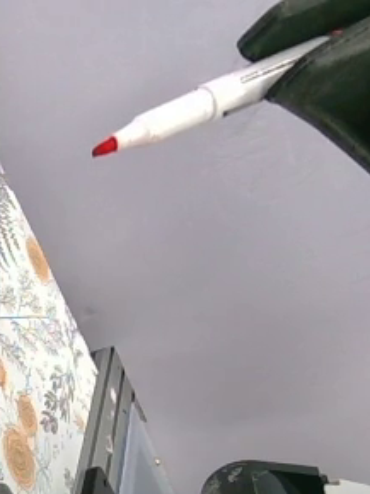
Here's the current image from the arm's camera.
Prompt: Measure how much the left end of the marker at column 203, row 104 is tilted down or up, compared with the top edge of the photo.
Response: 25° down

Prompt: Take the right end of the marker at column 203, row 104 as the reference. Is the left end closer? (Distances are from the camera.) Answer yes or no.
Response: Yes

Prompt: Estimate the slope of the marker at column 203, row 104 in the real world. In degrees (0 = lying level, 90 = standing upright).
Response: 58°

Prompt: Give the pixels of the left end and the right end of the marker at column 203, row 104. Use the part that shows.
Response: column 92, row 155 and column 330, row 45

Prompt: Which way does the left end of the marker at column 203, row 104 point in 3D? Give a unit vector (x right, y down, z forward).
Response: x=-0.81, y=0.38, z=-0.44

